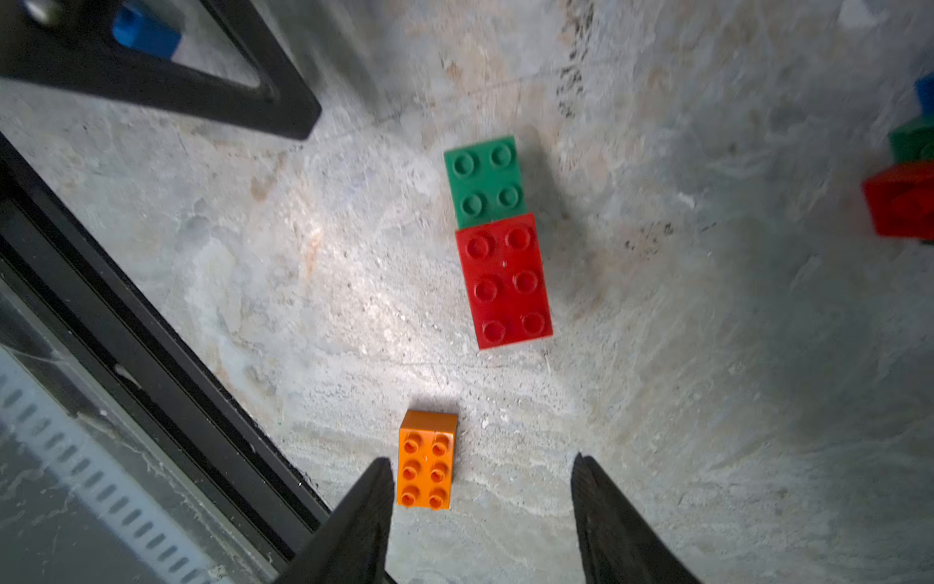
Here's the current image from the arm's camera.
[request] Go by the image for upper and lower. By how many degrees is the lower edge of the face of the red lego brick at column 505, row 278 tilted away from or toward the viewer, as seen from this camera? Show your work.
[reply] Normal (right, down, forward): (-0.01, 0.15, -0.99)
Result: 6 degrees away from the viewer
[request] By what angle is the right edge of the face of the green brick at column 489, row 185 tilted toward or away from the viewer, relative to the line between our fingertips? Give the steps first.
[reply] Normal (right, down, forward): (0.00, 0.12, -0.99)
Line between the fingertips: (1.00, 0.01, -0.02)
Result: 1 degree away from the viewer
